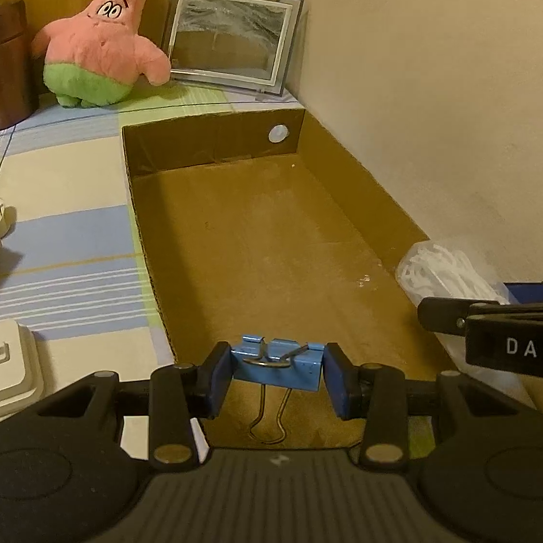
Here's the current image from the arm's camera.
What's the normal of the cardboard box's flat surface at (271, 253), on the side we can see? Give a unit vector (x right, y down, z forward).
[0.15, -0.62, -0.77]

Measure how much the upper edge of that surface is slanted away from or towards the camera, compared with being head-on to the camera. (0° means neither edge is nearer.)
42° away

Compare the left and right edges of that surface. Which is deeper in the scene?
Right

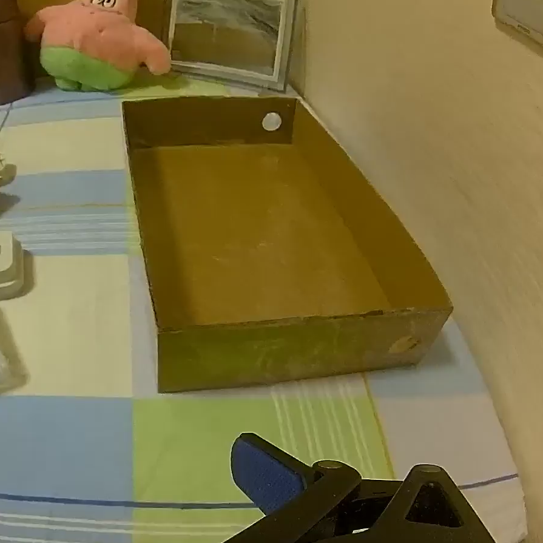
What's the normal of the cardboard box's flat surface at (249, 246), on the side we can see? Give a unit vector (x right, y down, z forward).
[0.18, -0.72, -0.68]

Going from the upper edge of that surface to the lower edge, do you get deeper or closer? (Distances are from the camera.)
Closer

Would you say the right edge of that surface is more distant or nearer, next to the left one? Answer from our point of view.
More distant

